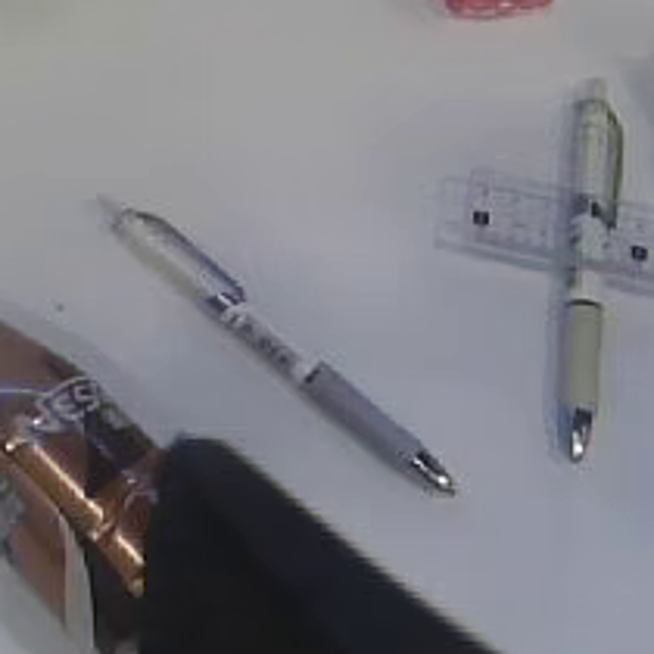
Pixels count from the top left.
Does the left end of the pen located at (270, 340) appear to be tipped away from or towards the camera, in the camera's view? Away from the camera
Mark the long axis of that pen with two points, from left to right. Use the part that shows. (105, 199) and (450, 496)
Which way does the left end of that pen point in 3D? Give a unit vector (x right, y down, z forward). [-0.74, -0.66, 0.14]
